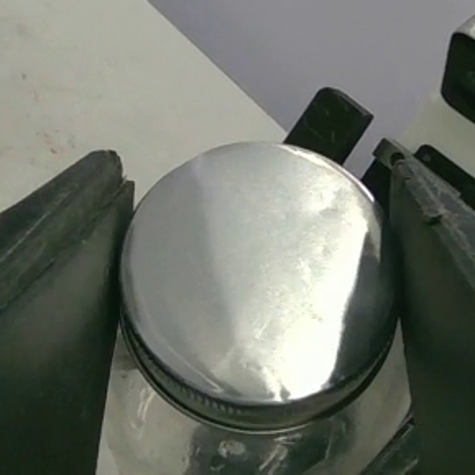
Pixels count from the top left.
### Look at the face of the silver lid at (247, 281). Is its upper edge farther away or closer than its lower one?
Farther away.

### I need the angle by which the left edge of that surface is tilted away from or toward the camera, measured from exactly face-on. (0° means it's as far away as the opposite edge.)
Toward by 1°.

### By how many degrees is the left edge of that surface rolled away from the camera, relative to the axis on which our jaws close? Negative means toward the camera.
-4

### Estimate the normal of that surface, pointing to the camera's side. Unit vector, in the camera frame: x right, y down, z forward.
x=0.01, y=-0.45, z=-0.89

